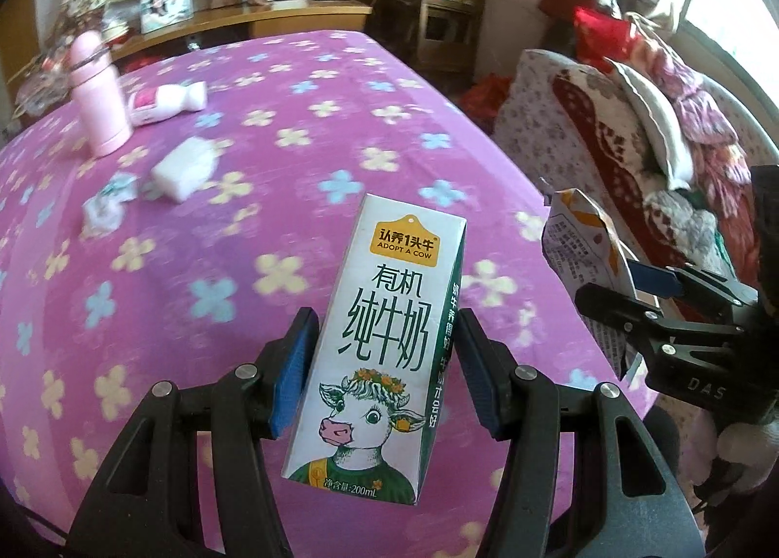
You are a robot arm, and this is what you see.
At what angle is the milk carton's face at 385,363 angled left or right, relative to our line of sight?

right by 4°

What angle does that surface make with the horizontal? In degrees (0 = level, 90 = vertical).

9°

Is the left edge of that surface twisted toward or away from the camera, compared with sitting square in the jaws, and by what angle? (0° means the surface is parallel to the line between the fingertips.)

toward by 4°

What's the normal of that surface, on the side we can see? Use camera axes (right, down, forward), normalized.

[0.09, -0.37, -0.92]

